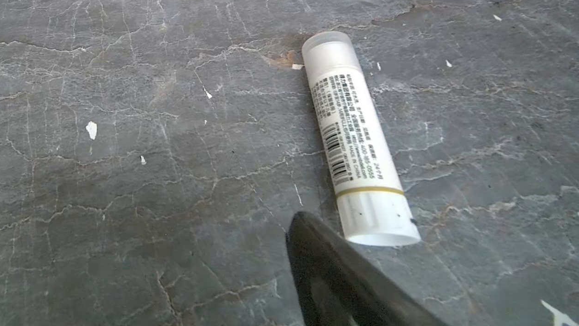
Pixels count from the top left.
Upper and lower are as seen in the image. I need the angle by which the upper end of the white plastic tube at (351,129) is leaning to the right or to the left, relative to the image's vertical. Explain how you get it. Ends: upper (322,32); lower (386,245)
Result: 17° left
